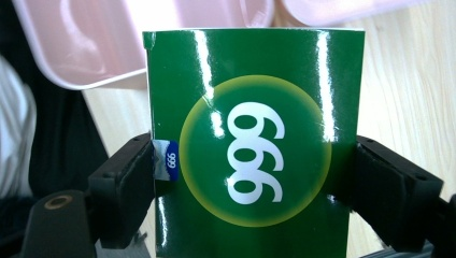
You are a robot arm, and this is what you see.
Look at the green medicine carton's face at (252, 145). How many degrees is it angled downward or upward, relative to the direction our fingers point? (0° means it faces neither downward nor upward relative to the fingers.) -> up by 10°
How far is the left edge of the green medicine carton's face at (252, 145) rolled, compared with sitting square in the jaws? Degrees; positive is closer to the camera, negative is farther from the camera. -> -2
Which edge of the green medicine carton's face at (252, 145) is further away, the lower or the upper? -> lower
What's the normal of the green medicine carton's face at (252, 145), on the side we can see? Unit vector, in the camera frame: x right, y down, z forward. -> x=-0.02, y=0.14, z=-0.99
